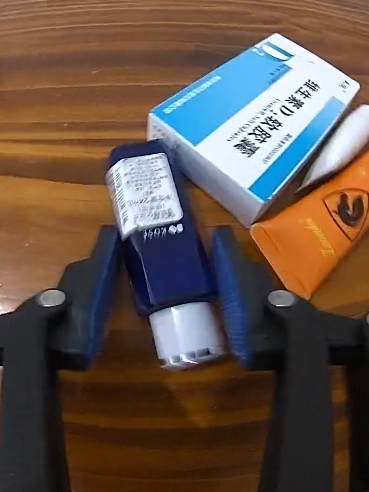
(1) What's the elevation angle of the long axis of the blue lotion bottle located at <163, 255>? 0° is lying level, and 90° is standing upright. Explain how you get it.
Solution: Ends: upper <131, 142>; lower <197, 365>
Axis, lower to upper (right, down, forward): [-0.29, -0.91, 0.28]
Up: [0.10, -0.37, -0.92]
Result: 3°
